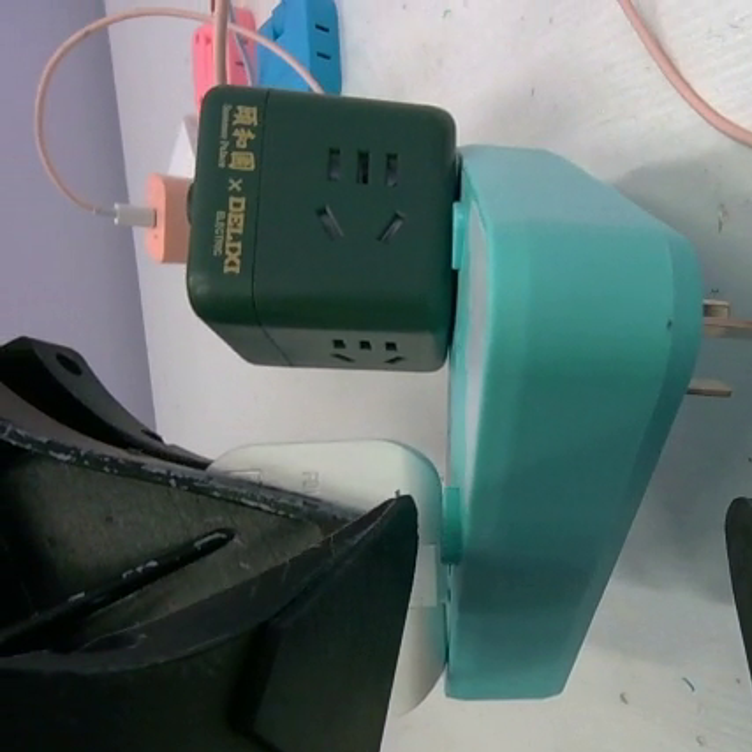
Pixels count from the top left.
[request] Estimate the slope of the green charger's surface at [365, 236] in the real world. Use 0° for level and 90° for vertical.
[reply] 54°
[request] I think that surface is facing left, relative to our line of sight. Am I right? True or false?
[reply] true
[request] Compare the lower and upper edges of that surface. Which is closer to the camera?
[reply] the lower edge
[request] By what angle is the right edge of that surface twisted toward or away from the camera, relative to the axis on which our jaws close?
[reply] away from the camera by 7°
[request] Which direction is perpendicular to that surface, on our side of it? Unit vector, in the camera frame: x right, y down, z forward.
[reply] (-0.16, -0.20, -0.97)
